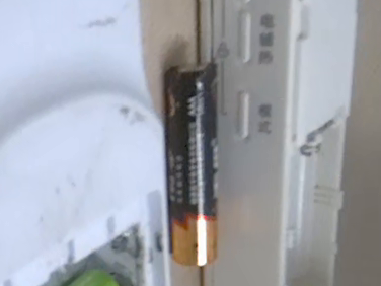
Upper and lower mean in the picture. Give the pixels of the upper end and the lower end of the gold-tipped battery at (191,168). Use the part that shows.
(187,66) and (194,266)
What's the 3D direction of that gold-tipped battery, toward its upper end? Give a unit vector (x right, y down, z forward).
[-0.07, -0.96, -0.28]
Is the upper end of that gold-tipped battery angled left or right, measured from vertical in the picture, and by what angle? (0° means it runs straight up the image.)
left by 2 degrees
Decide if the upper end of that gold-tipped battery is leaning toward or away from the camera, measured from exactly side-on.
toward
